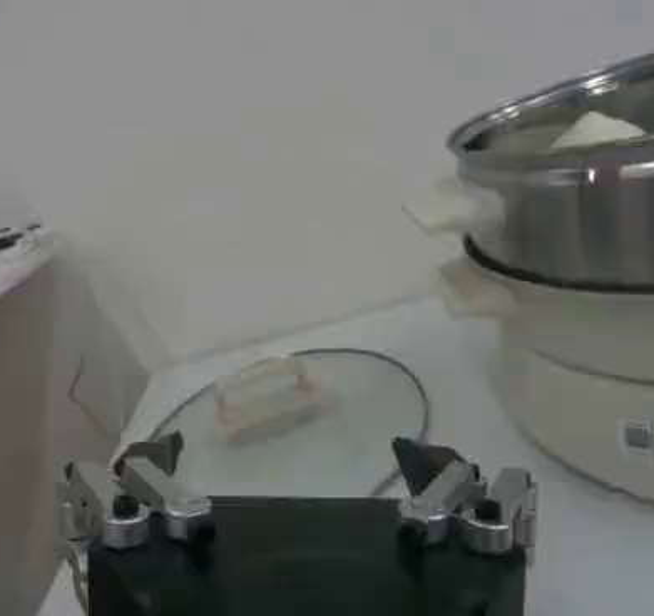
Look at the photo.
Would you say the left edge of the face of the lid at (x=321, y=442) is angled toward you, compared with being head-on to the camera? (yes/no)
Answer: No.
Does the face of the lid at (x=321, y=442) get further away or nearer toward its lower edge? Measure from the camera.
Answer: Nearer.
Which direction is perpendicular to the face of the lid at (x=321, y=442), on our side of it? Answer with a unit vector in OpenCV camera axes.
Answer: (-0.28, -0.87, -0.40)
